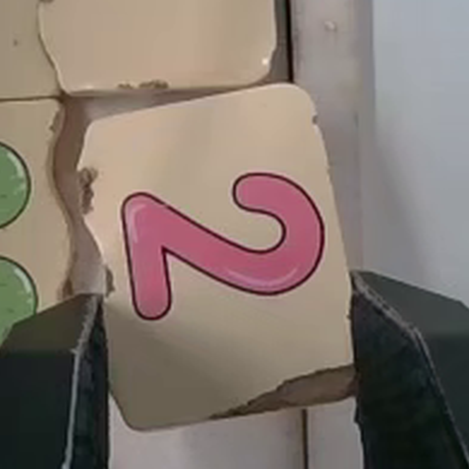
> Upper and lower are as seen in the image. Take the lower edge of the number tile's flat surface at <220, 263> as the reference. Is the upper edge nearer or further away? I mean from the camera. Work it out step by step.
Normal (right, down, forward): [-0.04, -0.30, -0.95]
Result: Further away
